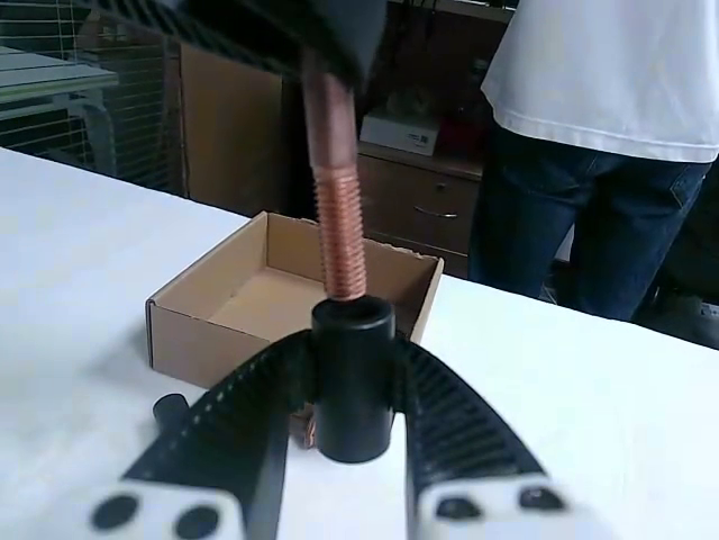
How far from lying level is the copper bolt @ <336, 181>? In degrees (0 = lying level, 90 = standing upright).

74°

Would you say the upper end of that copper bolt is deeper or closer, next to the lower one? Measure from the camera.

Closer

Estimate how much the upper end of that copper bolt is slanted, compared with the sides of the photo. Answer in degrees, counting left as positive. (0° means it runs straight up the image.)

6

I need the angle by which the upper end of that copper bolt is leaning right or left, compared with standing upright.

14° left

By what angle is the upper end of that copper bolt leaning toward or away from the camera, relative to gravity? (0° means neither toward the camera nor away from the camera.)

7° away

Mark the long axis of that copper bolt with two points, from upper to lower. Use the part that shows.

<322, 49> and <349, 300>

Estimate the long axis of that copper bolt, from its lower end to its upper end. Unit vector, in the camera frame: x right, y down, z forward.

[-0.09, -0.92, -0.37]

